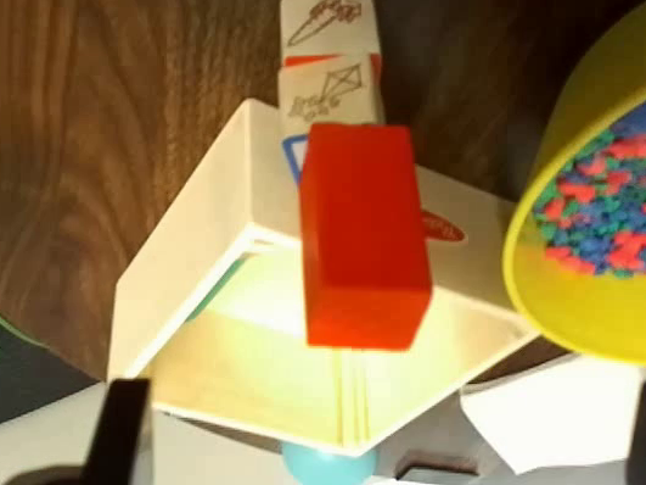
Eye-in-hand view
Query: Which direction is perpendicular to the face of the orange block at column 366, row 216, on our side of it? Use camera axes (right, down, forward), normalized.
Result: [0.10, -0.62, -0.78]
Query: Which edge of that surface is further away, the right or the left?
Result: right
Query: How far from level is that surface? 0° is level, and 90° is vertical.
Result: 89 deg
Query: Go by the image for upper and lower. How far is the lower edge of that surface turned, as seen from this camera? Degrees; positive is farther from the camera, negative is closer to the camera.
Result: -40
